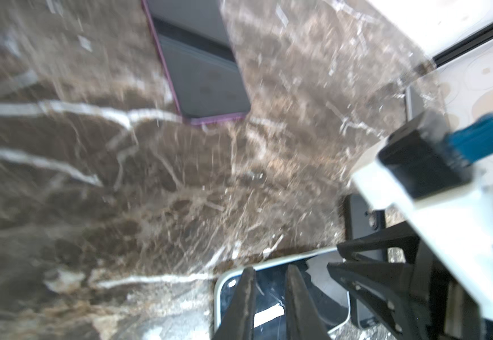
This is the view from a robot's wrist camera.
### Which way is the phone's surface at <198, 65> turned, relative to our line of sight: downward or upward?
Up

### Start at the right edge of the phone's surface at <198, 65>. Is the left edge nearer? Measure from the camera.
Yes

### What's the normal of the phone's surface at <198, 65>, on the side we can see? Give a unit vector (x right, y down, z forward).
x=0.39, y=-0.19, z=-0.90

